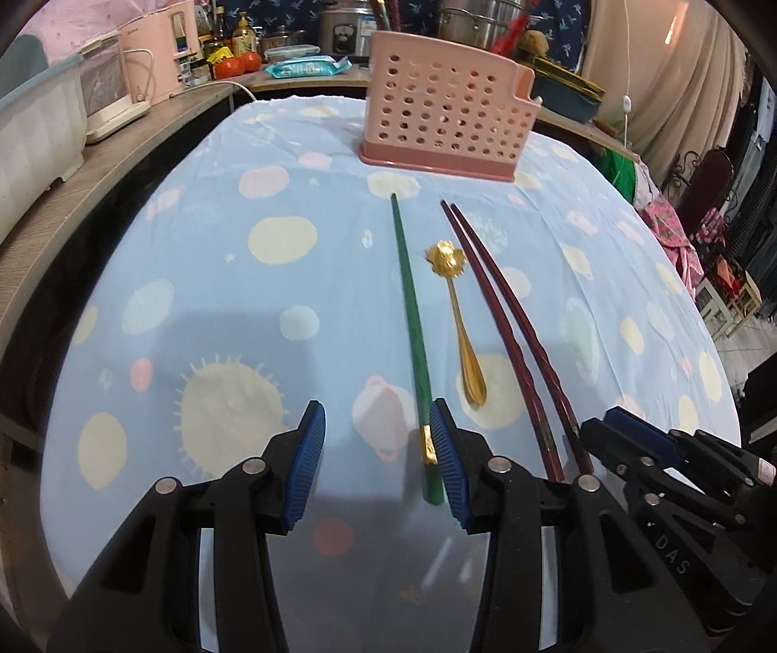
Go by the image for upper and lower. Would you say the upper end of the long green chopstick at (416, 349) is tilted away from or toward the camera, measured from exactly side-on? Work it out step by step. Ends: upper (393, 193); lower (433, 505)
Axis, lower to upper (right, down, forward): [-0.07, -0.84, 0.54]
Result: away
